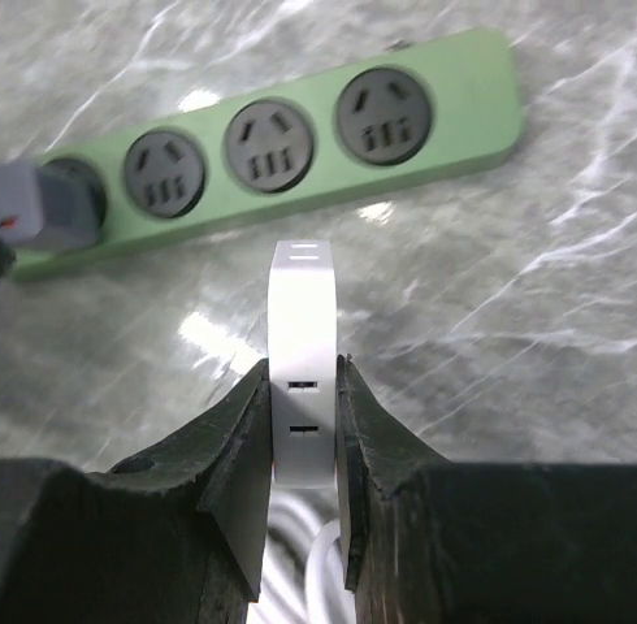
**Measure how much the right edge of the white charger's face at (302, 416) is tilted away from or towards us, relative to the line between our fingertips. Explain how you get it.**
Normal (right, down, forward): x=0.01, y=0.30, z=-0.95
Line between the fingertips: x=1.00, y=0.00, z=-0.02
Result: away from us by 2°

